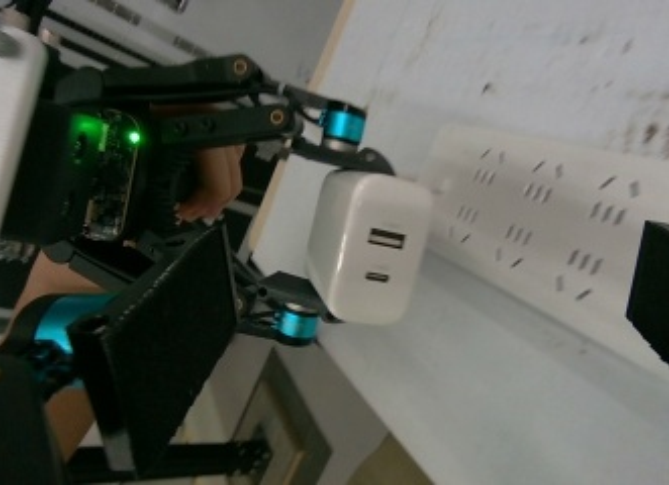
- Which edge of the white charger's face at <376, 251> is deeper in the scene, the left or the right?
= the right edge
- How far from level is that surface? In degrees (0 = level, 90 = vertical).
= 72°
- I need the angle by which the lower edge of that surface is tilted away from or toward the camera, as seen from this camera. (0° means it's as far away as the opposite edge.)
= 13° away from the camera
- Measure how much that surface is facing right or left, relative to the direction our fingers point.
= 16° right
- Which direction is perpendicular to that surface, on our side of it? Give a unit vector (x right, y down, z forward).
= x=0.16, y=0.19, z=-0.97
